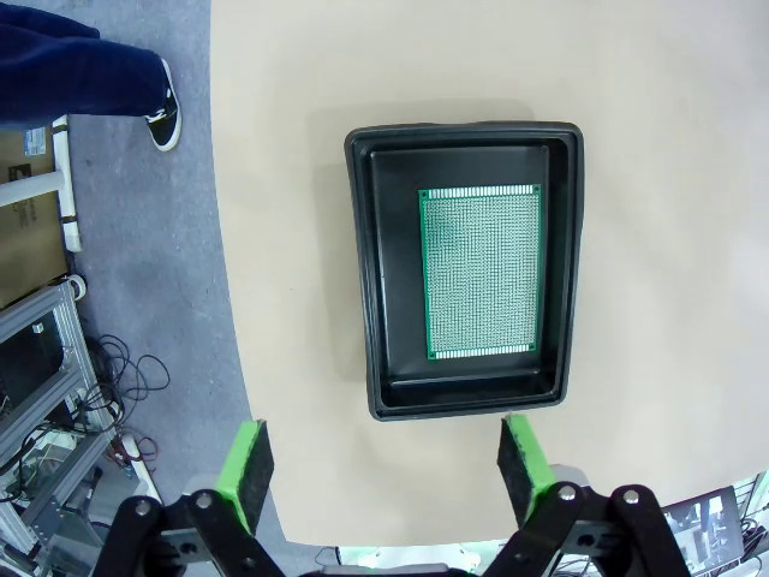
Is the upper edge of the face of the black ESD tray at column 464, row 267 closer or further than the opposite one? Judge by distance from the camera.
Closer
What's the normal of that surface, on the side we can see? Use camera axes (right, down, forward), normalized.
[-0.01, 0.34, -0.94]
